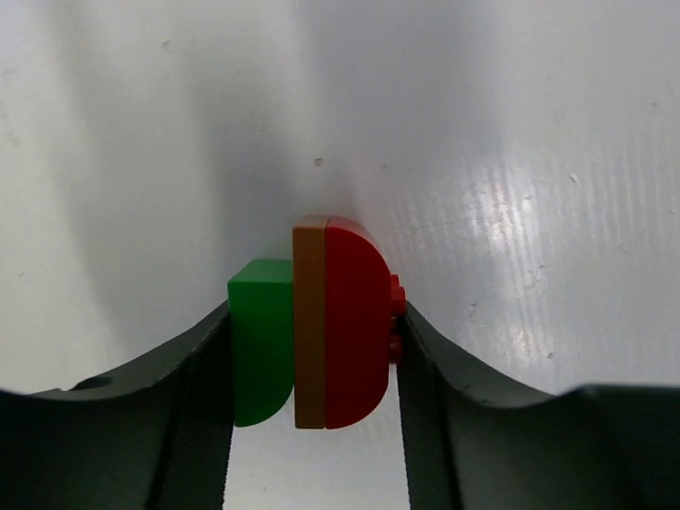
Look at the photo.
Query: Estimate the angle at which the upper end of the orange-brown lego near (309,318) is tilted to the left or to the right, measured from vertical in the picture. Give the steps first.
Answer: Ends: upper (309,216); lower (310,428)
Result: 0°
